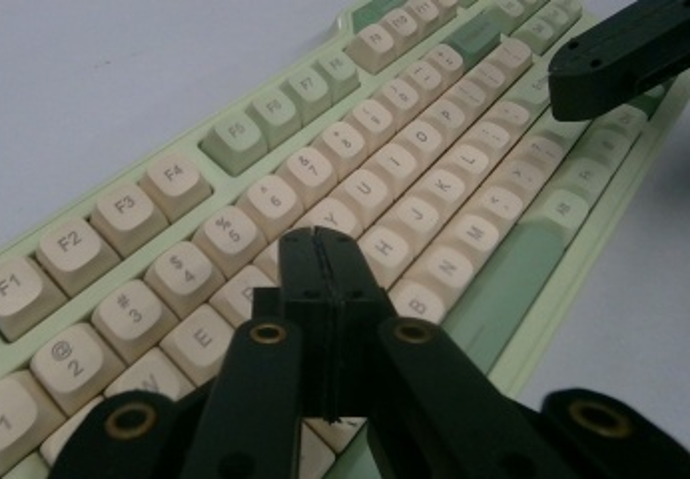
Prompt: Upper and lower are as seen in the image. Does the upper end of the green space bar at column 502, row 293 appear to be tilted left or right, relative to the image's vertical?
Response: Right.

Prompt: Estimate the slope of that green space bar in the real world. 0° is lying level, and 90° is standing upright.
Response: 1°.

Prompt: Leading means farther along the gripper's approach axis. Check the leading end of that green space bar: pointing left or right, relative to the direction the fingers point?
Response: Right.

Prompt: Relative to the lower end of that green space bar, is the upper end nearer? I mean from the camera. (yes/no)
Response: No.

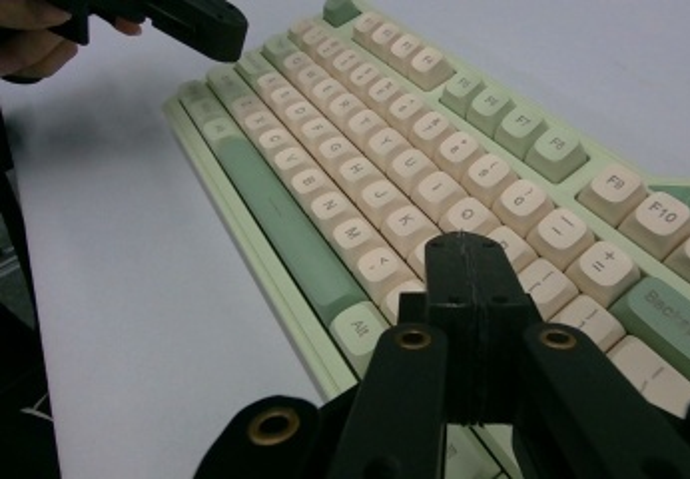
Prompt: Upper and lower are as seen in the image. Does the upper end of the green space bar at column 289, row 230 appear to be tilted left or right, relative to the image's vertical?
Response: Left.

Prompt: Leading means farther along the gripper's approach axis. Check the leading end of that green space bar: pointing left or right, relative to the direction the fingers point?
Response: Left.

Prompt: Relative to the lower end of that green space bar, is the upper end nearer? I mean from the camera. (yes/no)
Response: No.

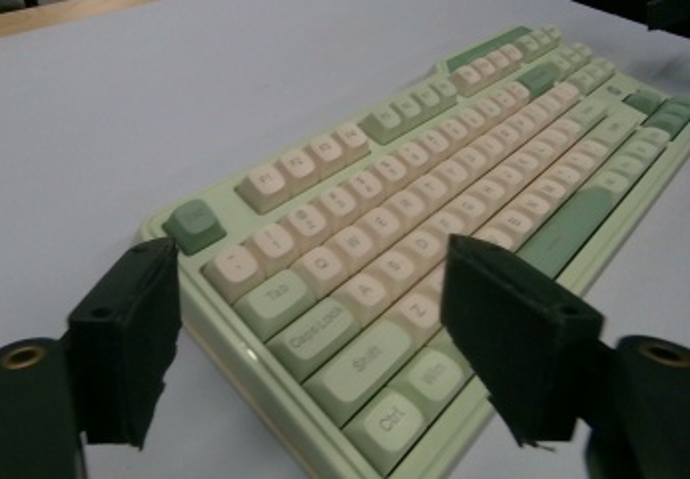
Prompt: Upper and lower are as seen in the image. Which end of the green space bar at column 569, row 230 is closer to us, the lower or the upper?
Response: Lower.

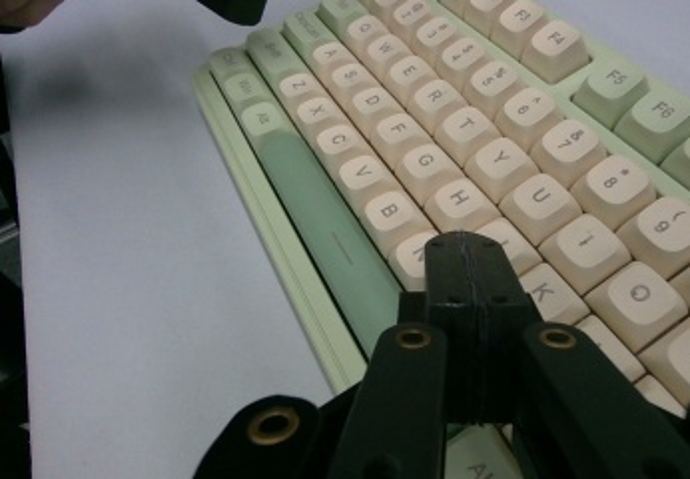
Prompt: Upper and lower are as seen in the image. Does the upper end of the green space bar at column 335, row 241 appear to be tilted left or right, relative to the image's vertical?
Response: Left.

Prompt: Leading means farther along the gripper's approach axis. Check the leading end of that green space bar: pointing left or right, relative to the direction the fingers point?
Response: Left.

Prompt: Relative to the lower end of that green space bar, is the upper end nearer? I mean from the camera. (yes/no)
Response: No.

